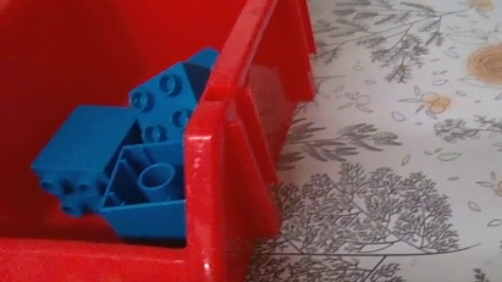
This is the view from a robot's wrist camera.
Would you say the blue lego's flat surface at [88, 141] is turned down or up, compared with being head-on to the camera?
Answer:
Up
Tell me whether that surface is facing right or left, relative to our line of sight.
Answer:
Left
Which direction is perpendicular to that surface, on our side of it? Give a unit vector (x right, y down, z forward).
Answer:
x=-0.21, y=-0.70, z=-0.69
